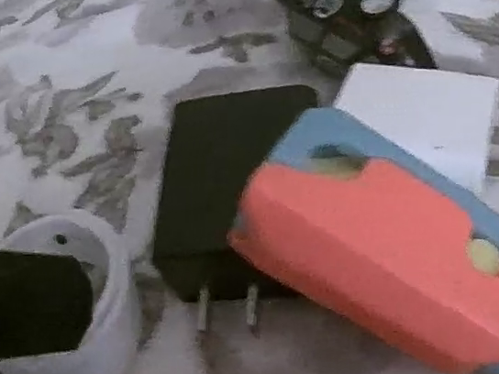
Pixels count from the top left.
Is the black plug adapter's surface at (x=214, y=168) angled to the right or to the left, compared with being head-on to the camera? To the left.
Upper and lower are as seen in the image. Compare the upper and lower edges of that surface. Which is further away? The upper edge.
